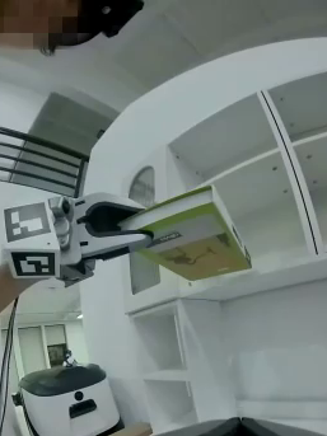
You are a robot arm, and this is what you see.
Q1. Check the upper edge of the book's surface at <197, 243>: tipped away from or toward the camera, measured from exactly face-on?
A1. Toward the camera.

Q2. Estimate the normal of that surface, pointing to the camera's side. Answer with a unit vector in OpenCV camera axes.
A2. x=-0.01, y=0.76, z=-0.65

